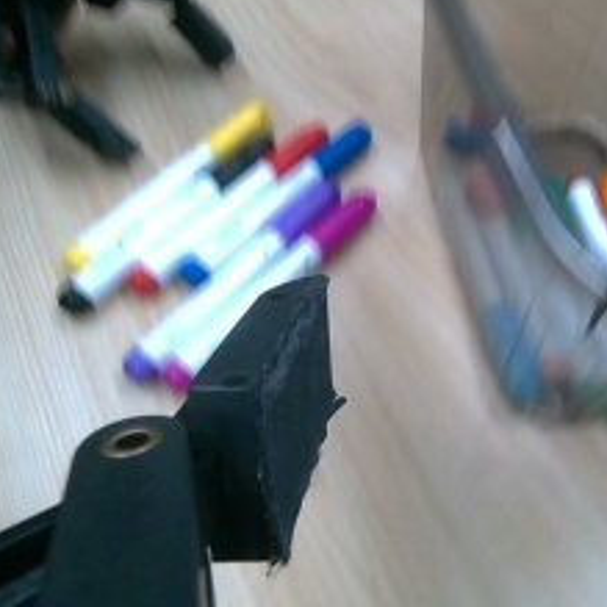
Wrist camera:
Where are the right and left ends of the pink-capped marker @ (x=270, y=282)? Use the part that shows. (x=375, y=198) and (x=156, y=375)
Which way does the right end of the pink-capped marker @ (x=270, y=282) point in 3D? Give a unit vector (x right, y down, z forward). x=0.70, y=-0.62, z=0.35
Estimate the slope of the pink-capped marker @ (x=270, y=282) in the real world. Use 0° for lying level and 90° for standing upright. 0 degrees
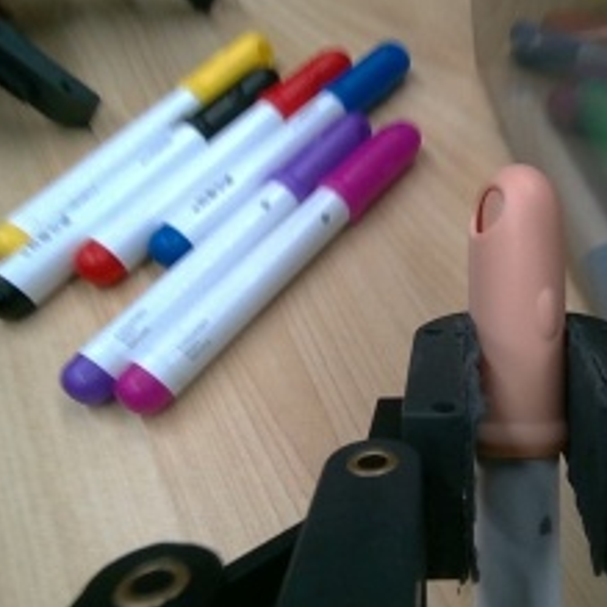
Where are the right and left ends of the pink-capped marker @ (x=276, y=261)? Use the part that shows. (x=413, y=127) and (x=128, y=408)
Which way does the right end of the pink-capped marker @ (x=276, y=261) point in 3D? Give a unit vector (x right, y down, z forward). x=0.63, y=-0.69, z=0.35
